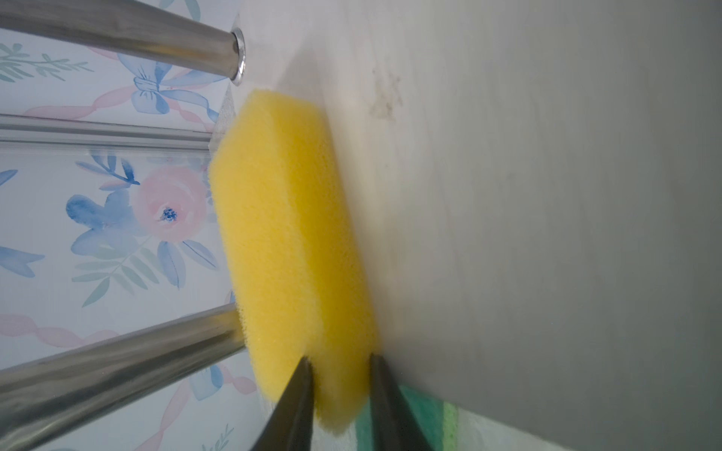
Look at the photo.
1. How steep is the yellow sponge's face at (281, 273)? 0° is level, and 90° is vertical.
7°.
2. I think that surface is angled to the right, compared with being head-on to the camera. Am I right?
No.
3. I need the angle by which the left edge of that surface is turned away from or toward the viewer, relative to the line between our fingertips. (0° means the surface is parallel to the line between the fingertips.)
Away by 44°.
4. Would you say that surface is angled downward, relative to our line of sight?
Yes.
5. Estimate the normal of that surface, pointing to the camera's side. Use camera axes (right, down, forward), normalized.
(-0.64, 0.13, -0.76)
